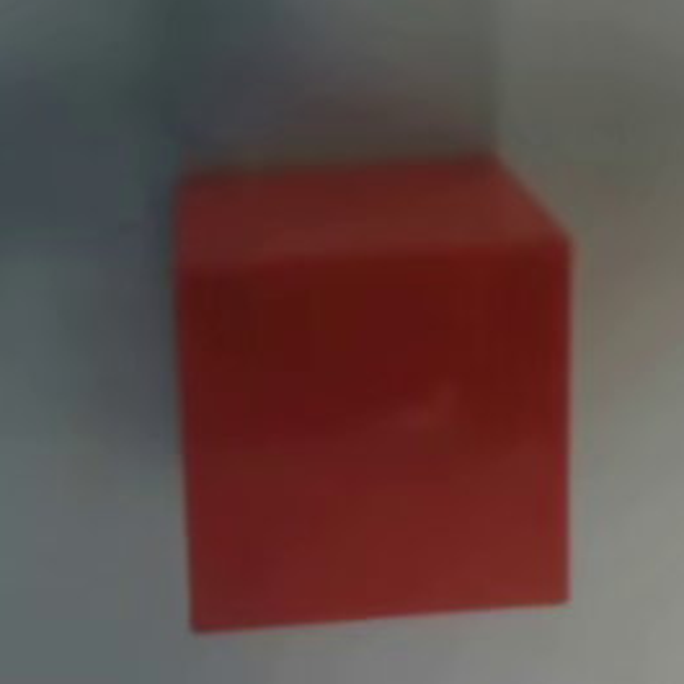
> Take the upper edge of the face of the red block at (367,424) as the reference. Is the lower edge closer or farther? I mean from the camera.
farther
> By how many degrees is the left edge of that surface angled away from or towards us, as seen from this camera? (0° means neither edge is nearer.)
6° towards us
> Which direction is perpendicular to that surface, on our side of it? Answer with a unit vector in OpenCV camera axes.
(0.09, 0.32, -0.94)
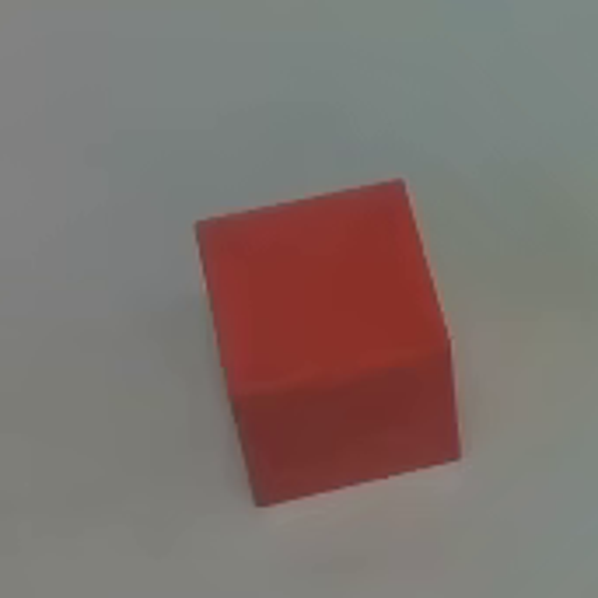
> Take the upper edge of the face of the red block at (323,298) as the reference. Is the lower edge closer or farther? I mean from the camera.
closer
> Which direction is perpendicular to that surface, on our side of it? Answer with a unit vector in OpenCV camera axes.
(-0.11, -0.55, -0.82)
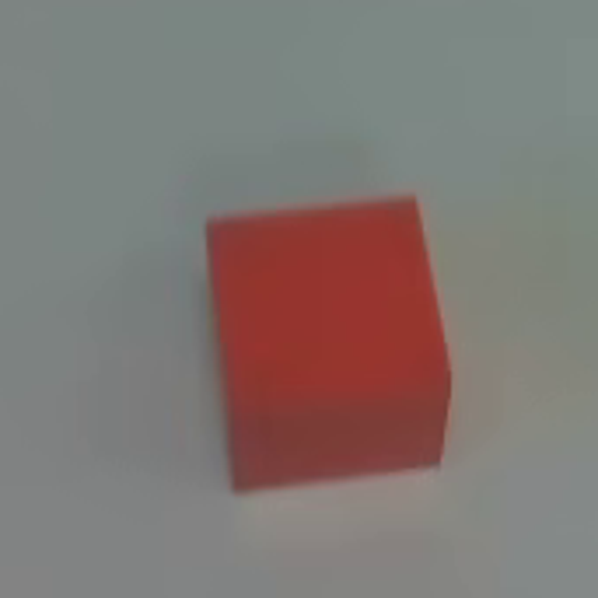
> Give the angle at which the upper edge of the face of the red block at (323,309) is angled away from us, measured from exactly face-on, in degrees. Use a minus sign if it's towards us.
26
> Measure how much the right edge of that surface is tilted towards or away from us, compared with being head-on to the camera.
1° away from us
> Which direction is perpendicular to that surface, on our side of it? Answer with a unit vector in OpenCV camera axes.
(0.00, -0.45, -0.89)
